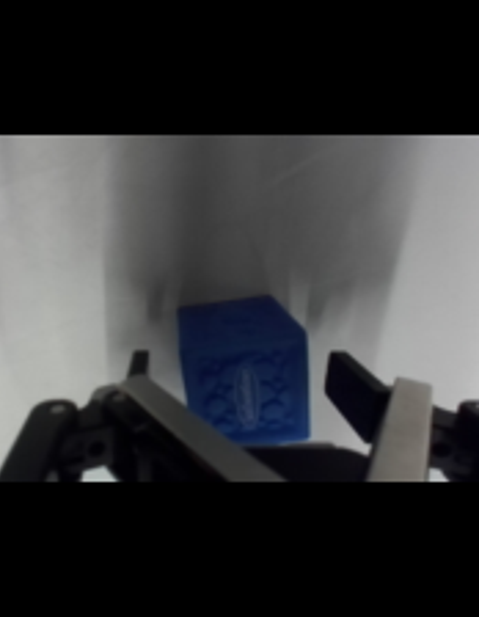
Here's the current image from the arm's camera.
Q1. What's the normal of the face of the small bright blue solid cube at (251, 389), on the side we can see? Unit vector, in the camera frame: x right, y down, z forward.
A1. [0.14, 0.23, -0.96]

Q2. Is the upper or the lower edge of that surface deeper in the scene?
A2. Lower.

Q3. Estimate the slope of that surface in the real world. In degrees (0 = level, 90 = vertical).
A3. 4°.

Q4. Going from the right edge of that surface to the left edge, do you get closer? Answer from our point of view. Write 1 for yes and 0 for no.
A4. 1

